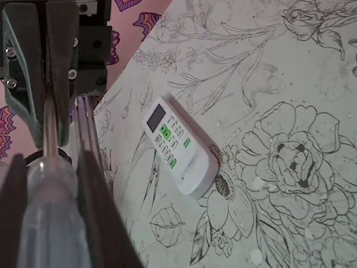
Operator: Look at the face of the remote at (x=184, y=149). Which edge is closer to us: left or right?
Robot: the right edge
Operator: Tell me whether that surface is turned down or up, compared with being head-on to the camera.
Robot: up
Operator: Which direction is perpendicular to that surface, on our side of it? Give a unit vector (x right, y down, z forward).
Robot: [-0.71, -0.35, -0.61]
